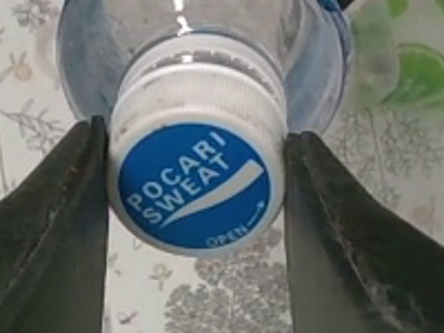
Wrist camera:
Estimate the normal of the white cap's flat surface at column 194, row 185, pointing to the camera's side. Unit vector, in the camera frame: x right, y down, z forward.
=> x=-0.02, y=0.52, z=-0.85
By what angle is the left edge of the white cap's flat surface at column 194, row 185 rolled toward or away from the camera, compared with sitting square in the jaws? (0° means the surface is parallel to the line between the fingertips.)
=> Away from the camera by 1 degree
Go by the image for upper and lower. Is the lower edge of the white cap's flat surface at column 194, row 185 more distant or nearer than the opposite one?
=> More distant
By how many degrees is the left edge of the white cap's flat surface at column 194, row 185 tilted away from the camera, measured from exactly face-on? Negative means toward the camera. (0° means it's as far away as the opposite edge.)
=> 3
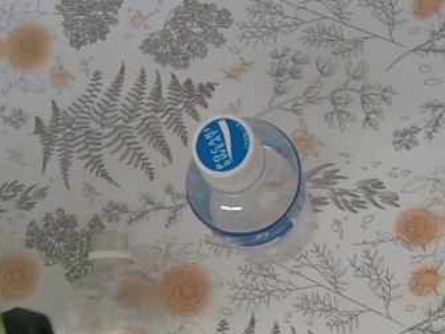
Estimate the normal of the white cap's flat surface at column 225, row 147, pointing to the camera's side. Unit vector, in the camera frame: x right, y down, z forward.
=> x=-0.21, y=-0.30, z=-0.93
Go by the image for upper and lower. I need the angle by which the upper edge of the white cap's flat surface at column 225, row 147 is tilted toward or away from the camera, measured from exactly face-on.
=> Away from the camera by 20 degrees
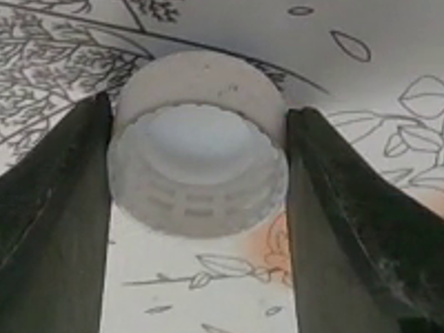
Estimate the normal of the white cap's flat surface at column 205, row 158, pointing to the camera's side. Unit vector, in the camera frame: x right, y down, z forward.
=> x=0.02, y=0.34, z=-0.94
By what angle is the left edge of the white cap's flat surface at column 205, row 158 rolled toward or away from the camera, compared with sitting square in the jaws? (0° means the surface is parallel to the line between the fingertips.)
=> Toward the camera by 1 degree
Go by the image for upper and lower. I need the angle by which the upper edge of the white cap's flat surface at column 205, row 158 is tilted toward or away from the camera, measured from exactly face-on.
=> Toward the camera by 20 degrees
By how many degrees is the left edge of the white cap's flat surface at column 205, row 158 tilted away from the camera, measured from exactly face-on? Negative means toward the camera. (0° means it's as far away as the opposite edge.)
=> 0
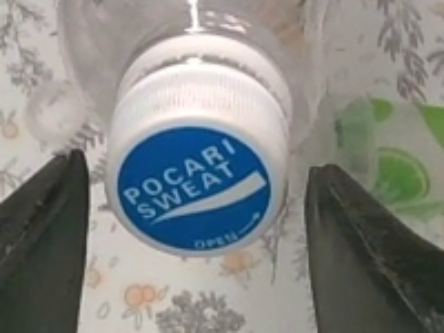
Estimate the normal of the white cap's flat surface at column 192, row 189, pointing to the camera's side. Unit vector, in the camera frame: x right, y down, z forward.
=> x=-0.01, y=0.62, z=-0.78
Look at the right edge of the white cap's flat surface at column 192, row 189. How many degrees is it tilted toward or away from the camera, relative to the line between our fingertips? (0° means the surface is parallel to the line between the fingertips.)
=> Toward the camera by 1 degree
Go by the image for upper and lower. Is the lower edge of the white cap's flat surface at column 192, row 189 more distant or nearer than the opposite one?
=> More distant
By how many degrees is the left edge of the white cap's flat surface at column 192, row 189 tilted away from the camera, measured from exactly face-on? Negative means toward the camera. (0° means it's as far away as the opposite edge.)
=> 3
